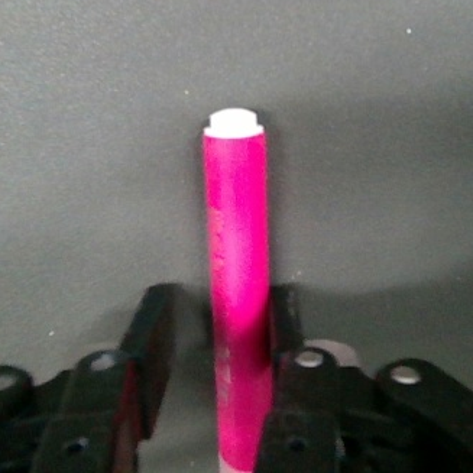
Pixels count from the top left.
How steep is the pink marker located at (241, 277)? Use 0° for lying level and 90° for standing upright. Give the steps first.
Ends: lower (246, 472); upper (236, 108)
Axis, upper to lower (right, down, forward): x=0.03, y=0.93, z=0.36
Up: x=-0.02, y=0.31, z=-0.95
Result: 3°
